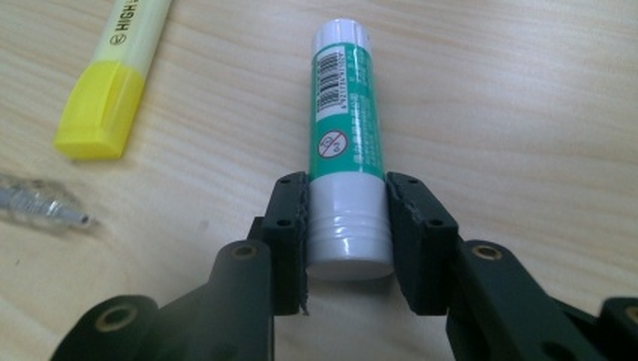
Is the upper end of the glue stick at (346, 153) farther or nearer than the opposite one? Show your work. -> Ends: upper (341, 19); lower (351, 280)
Axis, lower to upper (right, down, forward): (0.00, -0.91, 0.42)
Result: Farther.
